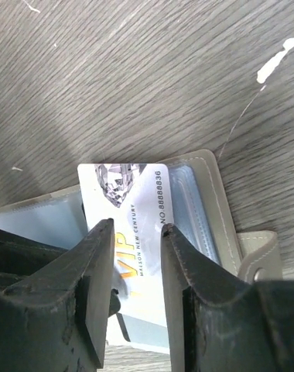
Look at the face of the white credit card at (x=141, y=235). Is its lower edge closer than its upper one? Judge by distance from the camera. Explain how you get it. Normal (right, down, forward): [-0.50, 0.26, -0.82]
Result: no
